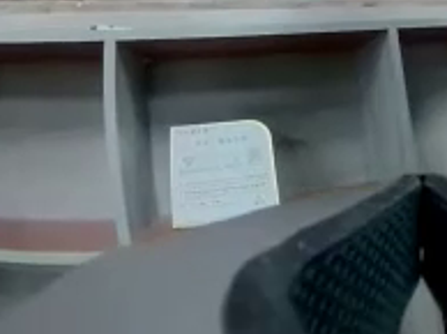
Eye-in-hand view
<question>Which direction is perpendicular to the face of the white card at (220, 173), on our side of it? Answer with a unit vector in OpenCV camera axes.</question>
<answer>[-0.17, -0.20, -0.97]</answer>
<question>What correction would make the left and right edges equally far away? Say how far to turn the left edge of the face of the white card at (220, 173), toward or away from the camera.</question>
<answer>turn it 10° toward the camera</answer>
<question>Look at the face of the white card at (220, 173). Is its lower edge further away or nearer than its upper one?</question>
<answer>nearer</answer>
